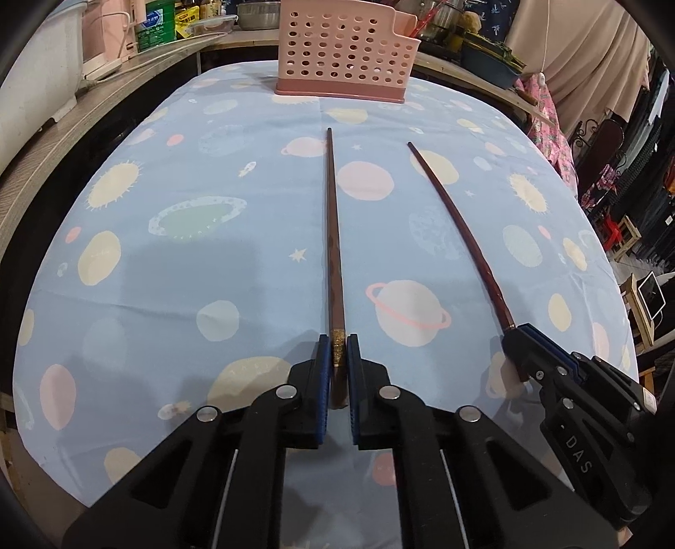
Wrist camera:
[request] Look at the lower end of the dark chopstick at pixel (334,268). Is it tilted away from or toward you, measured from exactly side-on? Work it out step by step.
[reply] Ends: lower (340,408); upper (329,128)
Axis, upper to lower (right, down, forward): x=0.04, y=0.85, z=-0.52
Result: Toward me
